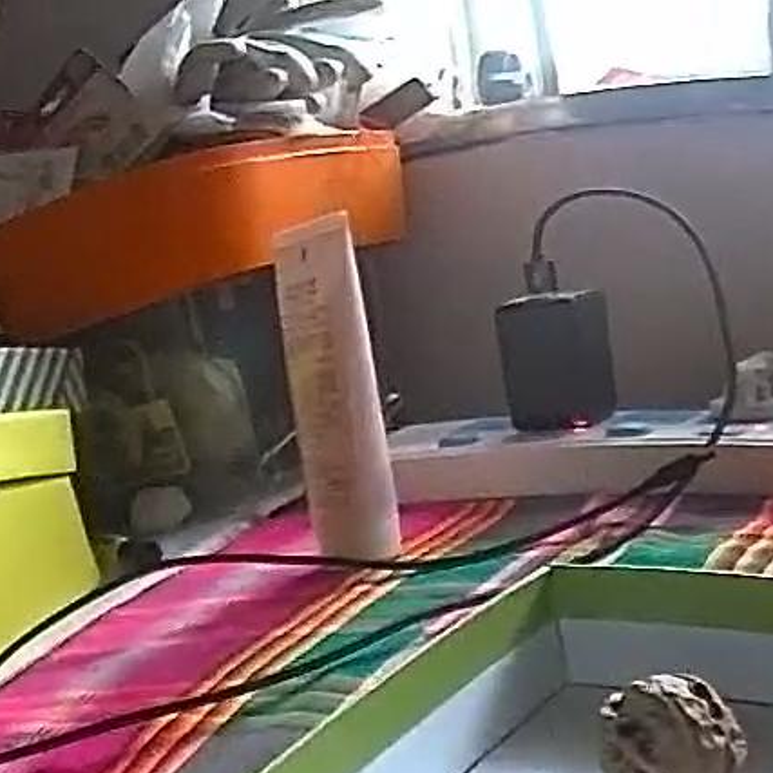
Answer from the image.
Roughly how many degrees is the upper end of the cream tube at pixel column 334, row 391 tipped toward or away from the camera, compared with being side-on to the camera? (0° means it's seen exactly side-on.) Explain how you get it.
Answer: Ends: upper column 309, row 219; lower column 363, row 566
Axis, lower to upper (right, down, forward): x=-0.16, y=-0.99, z=-0.04
Result: 2 degrees toward.
